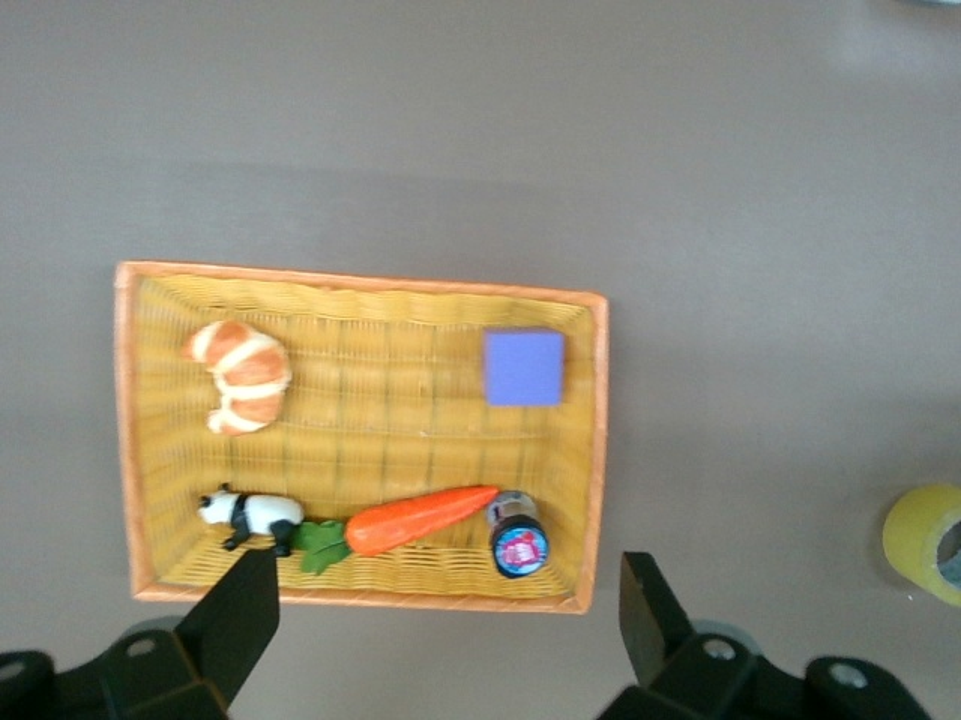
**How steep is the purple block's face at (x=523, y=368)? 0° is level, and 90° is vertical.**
0 degrees.

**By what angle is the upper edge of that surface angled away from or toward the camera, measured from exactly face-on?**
7 degrees toward.

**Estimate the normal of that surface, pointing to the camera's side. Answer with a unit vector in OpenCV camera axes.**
[0.06, 0.11, -0.99]

